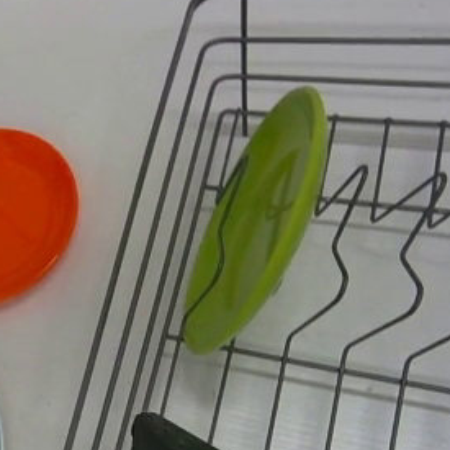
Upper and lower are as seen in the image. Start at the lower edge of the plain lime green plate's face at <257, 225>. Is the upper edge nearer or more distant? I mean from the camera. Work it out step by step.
Normal (right, down, forward): x=-0.91, y=-0.33, z=-0.27
Result: more distant
